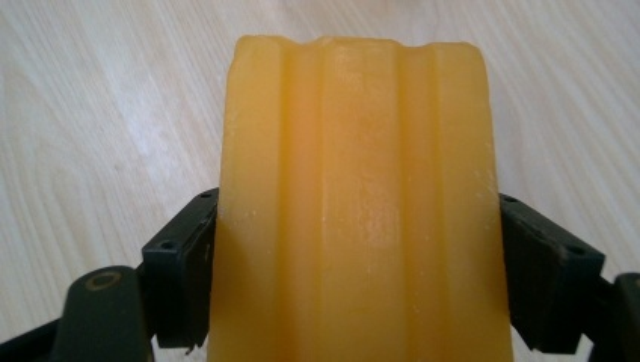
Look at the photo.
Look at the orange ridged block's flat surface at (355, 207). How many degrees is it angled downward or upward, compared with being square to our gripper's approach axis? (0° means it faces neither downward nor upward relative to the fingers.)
upward by 28 deg
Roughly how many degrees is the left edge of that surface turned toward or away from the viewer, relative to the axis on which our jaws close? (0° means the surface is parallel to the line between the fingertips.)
0 deg
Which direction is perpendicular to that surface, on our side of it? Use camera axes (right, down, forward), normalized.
x=0.02, y=-0.18, z=-0.98
